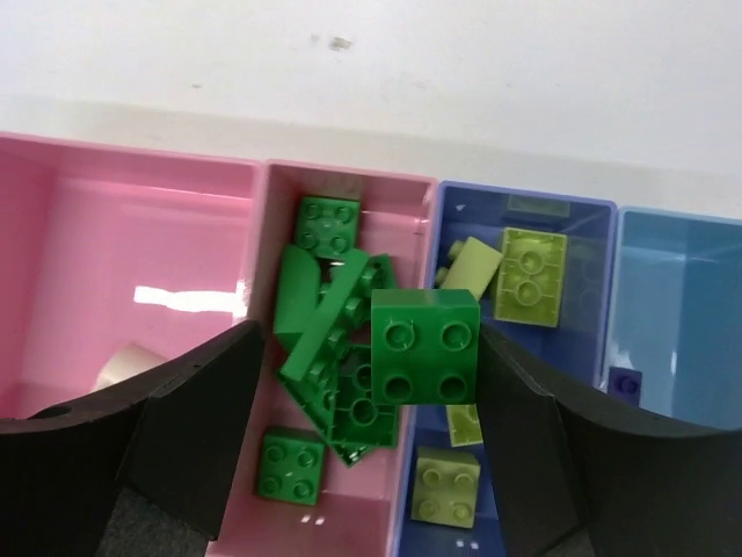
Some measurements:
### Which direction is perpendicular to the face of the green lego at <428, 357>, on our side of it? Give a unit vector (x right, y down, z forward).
x=-0.08, y=0.23, z=-0.97

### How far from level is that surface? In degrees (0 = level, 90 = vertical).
18°

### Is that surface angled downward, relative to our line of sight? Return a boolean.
true

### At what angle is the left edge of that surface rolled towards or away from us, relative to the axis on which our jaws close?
away by 3°

